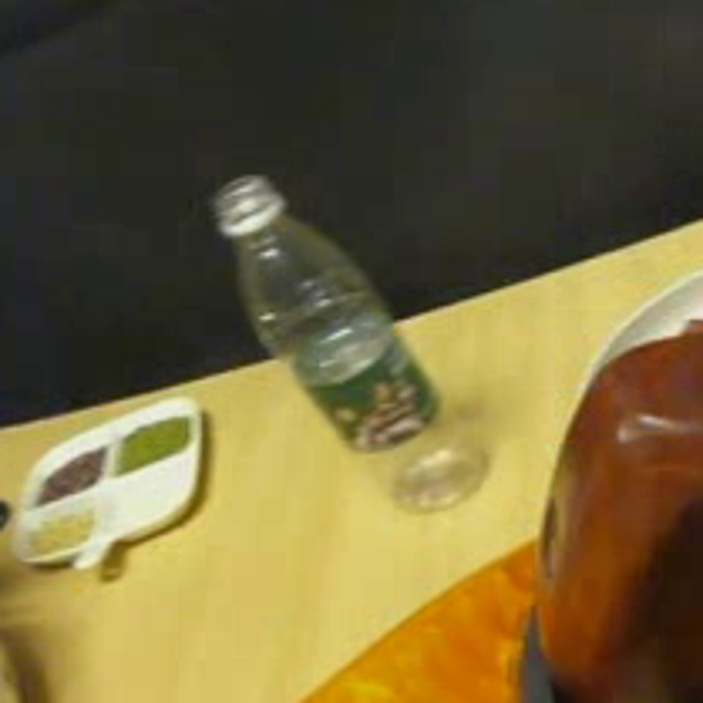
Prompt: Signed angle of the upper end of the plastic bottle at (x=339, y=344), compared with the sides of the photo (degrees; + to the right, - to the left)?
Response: -34

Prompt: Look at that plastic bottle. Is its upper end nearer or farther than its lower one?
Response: Nearer

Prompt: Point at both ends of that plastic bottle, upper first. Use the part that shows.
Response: (x=234, y=181) and (x=452, y=503)

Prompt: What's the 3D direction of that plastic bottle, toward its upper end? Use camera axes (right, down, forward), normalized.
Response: [-0.47, -0.80, -0.38]

